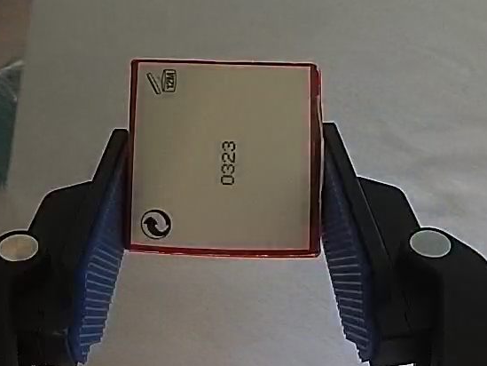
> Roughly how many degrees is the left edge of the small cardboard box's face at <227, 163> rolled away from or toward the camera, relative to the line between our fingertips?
away by 3°
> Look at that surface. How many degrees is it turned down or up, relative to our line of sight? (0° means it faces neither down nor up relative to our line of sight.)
down by 4°
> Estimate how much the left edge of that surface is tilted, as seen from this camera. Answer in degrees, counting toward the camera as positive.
-2
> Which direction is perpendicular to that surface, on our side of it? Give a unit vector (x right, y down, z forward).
[0.00, 0.11, -0.99]
